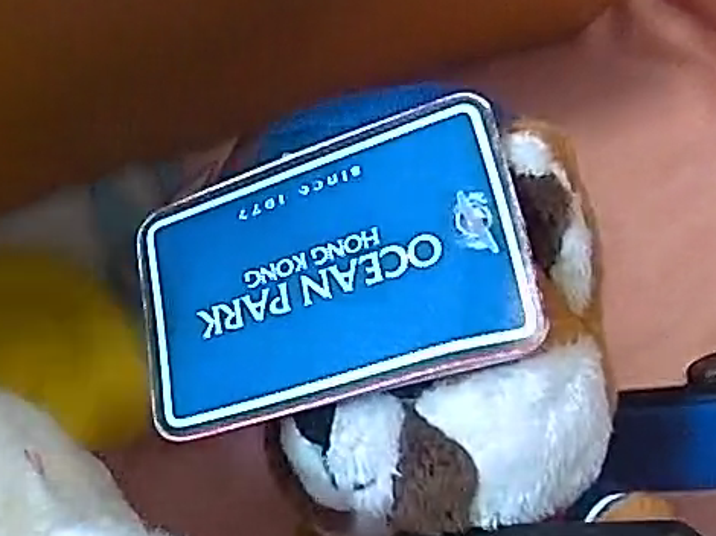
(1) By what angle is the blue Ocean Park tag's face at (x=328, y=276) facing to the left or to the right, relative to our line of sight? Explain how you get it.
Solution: Normal (right, down, forward): x=-0.44, y=-0.29, z=-0.85
Result: to the left by 29 degrees
